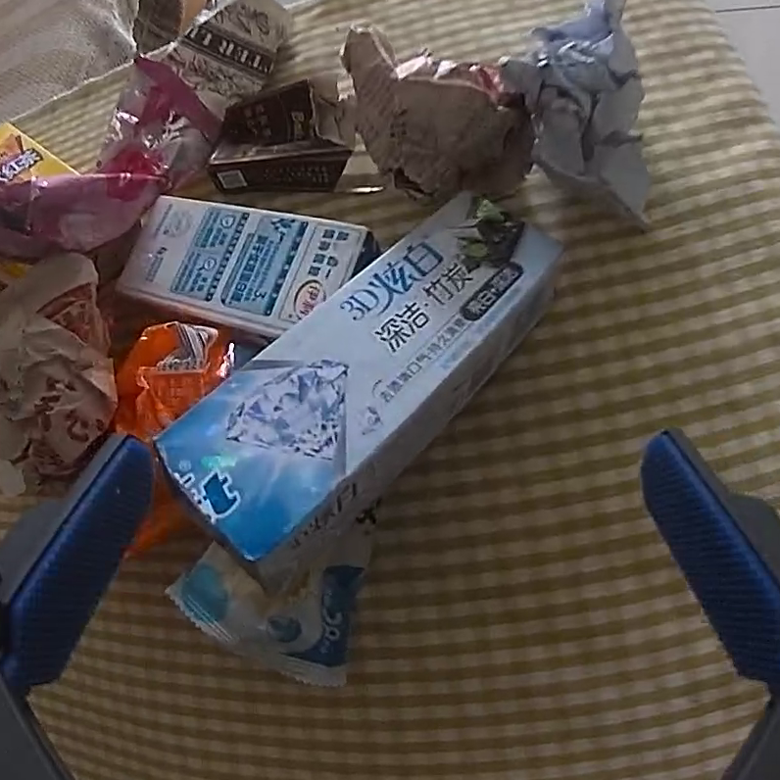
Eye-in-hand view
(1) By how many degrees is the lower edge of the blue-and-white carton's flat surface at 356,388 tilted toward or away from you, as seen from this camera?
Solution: 30 deg toward
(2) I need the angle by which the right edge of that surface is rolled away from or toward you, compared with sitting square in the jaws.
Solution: 3 deg away
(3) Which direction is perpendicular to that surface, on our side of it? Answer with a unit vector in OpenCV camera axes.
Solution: [0.04, -0.50, -0.87]
